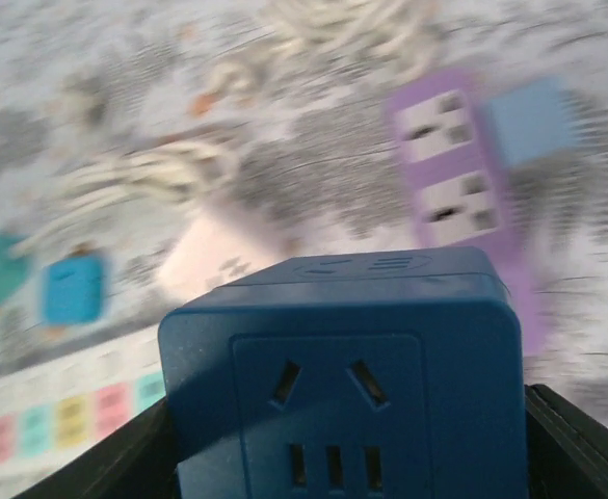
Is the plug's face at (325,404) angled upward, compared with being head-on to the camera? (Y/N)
N

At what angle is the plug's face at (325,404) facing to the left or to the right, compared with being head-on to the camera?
to the left by 16 degrees

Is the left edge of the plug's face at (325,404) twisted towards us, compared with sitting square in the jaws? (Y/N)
N

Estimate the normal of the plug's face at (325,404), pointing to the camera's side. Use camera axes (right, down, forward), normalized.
[-0.29, 0.15, -0.95]

